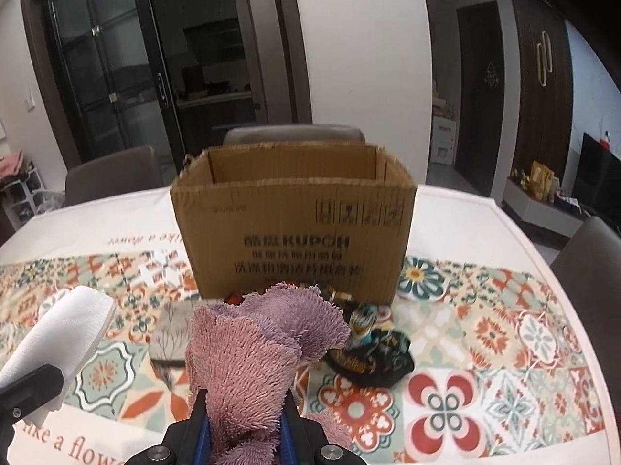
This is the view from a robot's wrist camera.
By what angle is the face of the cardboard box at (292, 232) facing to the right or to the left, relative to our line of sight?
3° to the left.

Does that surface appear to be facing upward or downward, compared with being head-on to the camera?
Downward.

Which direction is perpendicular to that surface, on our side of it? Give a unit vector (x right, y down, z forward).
[0.00, 0.53, -0.85]

